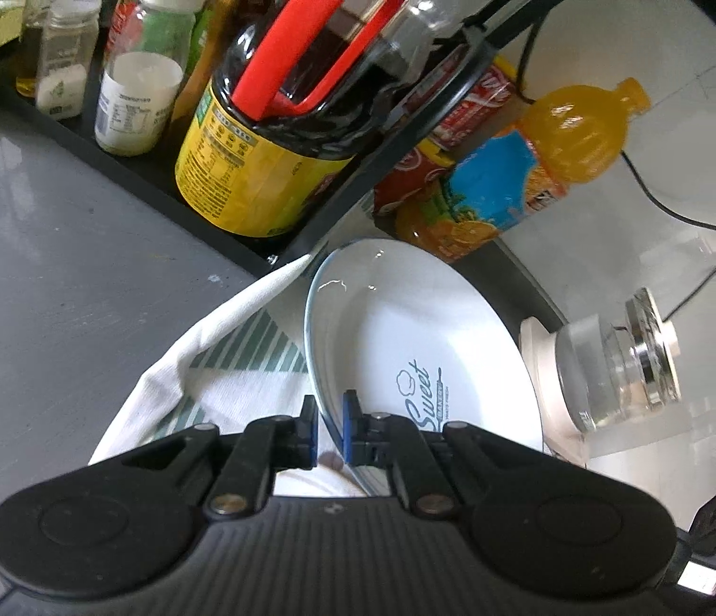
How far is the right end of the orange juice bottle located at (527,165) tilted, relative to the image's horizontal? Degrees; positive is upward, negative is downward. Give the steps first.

Ends: right (639,84); left (409,252)
Result: 36

